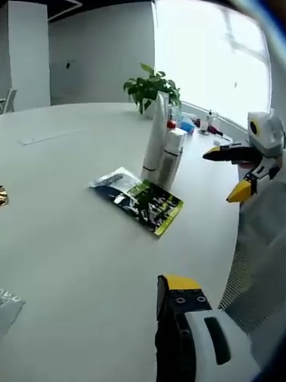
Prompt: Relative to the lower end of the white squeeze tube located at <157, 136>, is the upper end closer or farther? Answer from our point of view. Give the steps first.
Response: Ends: upper <163, 93>; lower <147, 179>
Axis, lower to upper (right, down, forward): (0.27, -0.81, -0.52)
Result: closer

